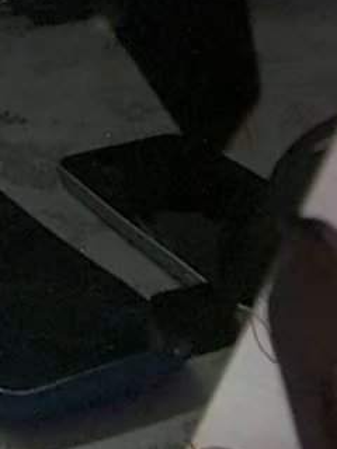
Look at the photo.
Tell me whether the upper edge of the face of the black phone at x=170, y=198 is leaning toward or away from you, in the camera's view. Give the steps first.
Normal (right, down, forward): (0.26, 0.86, -0.45)
Result: toward
